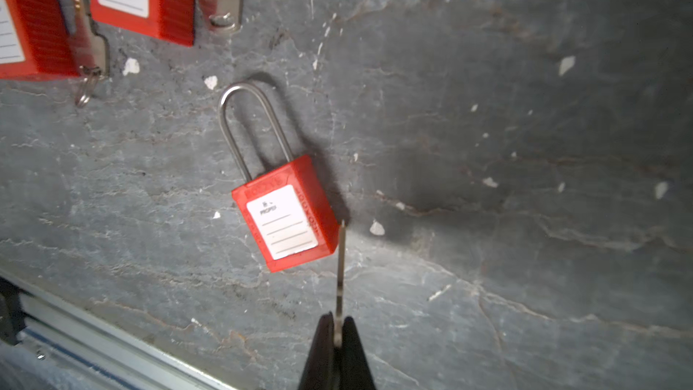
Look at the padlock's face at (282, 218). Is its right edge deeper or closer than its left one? closer
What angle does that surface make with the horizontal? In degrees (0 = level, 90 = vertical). 1 degree
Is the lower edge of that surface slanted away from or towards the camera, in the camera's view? away
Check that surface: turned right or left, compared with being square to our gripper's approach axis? left
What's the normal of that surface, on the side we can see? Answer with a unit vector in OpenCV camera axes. (-0.20, 0.32, -0.93)
